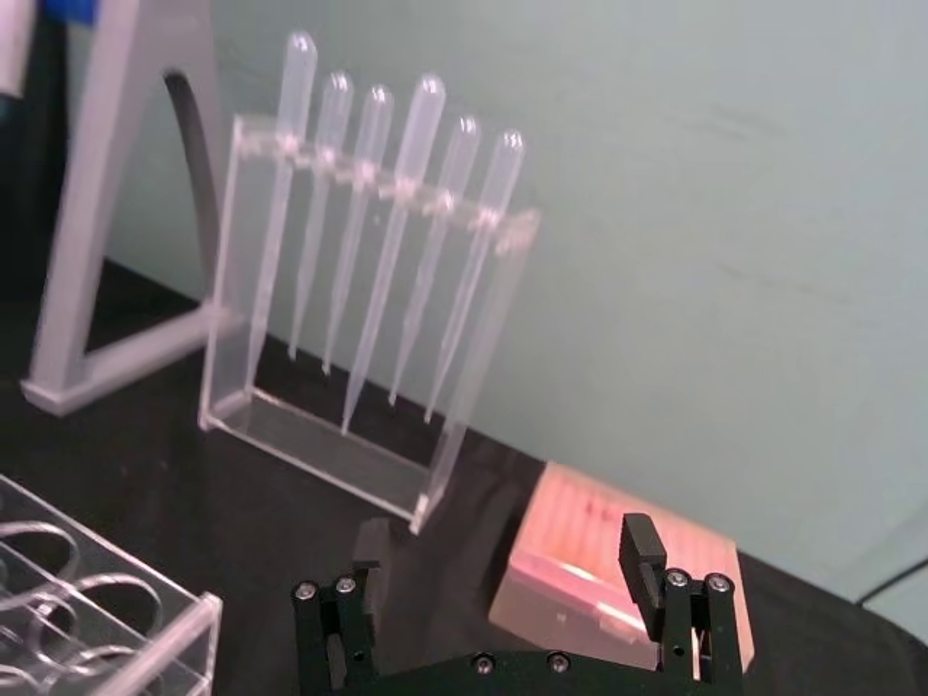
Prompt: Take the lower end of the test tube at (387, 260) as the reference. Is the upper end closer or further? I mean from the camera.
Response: closer

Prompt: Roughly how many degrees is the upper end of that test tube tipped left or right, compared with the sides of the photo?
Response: right by 14 deg

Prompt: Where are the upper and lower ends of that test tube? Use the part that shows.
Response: (434, 76) and (344, 433)

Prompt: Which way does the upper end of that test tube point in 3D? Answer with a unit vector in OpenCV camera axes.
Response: (0.29, -0.83, -0.47)

